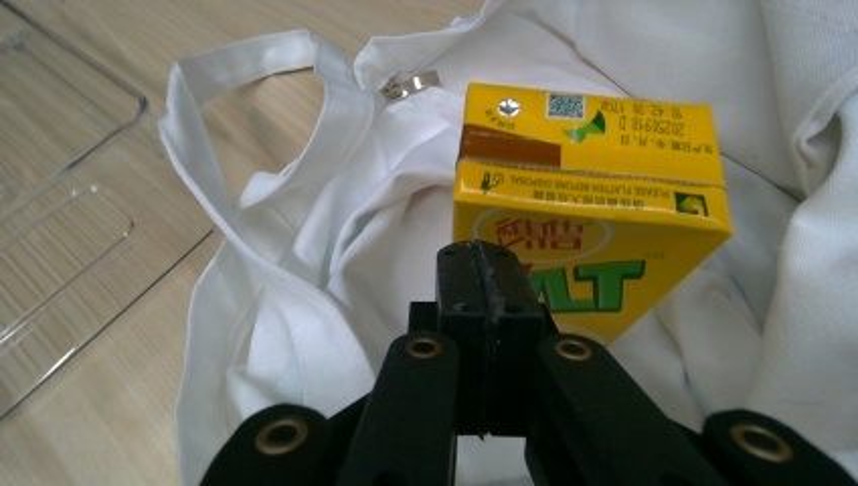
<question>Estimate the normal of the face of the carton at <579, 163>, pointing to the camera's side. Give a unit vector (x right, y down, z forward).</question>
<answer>x=-0.06, y=-0.43, z=-0.90</answer>
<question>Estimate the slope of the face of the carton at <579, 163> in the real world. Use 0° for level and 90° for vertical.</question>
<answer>4 degrees</answer>
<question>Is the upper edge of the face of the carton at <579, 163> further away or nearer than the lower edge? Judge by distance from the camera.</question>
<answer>further away</answer>
